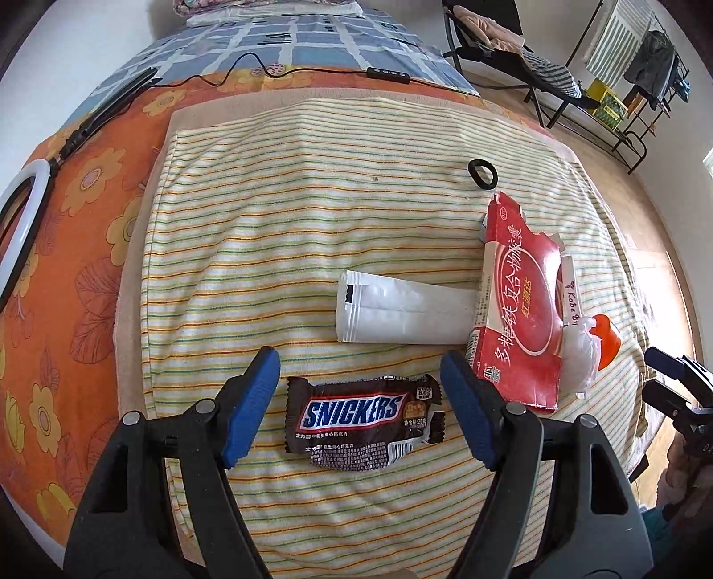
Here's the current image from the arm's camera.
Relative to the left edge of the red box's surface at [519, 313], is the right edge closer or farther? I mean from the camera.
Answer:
Farther.
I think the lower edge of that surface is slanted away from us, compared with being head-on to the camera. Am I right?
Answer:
No.
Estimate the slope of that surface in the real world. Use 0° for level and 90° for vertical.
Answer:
4 degrees.
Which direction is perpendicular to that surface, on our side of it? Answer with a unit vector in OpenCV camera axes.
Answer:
[0.19, -0.30, -0.93]
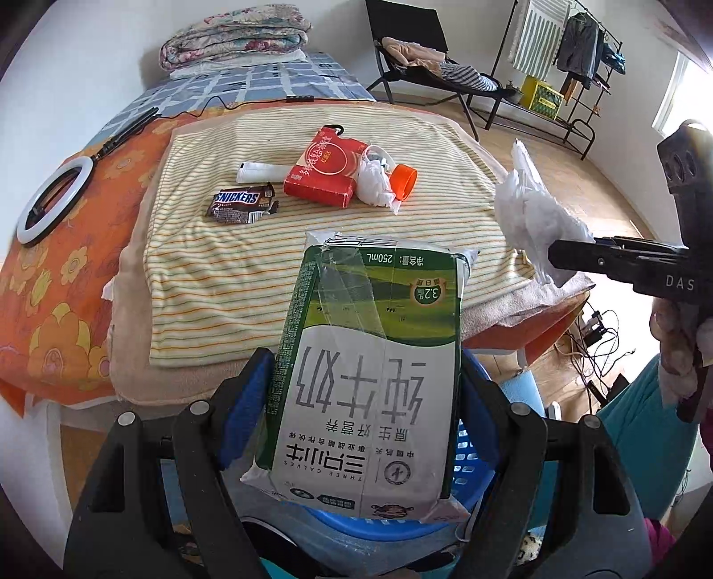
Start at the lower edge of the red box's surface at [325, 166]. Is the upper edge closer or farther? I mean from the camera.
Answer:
Farther.
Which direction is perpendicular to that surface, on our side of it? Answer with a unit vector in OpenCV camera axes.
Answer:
[0.18, -0.47, -0.87]
